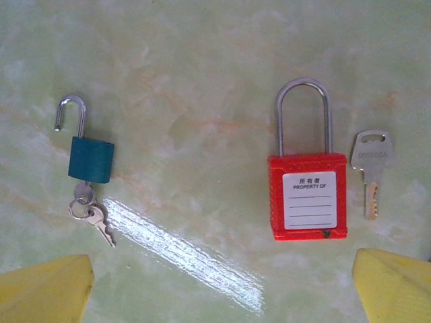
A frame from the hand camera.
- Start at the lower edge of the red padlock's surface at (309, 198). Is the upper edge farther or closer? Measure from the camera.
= Closer.
